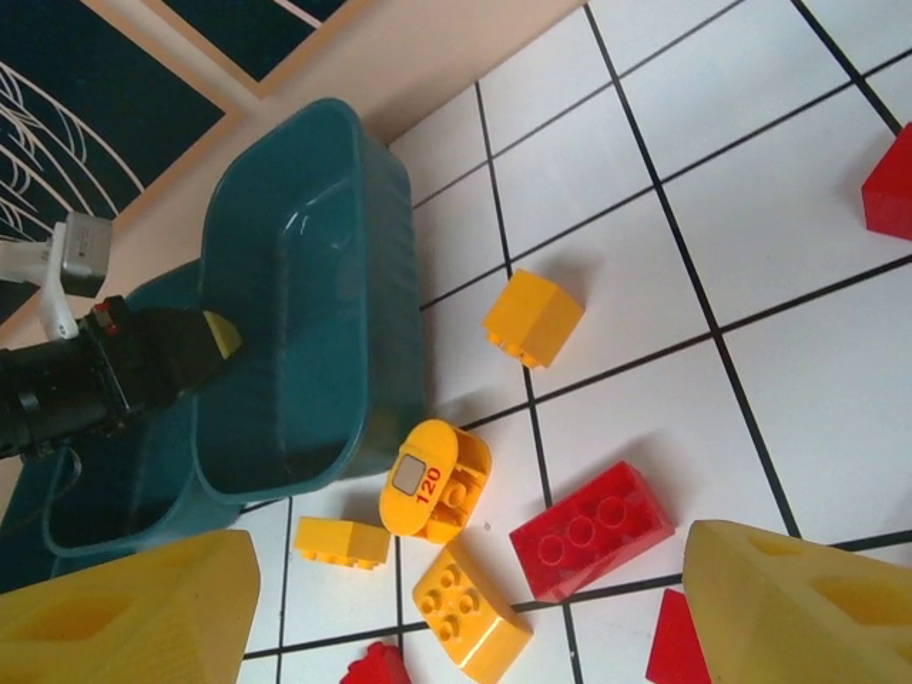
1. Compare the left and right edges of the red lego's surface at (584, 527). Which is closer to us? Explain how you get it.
Normal (right, down, forward): [-0.58, -0.36, -0.73]
Result: The right edge.
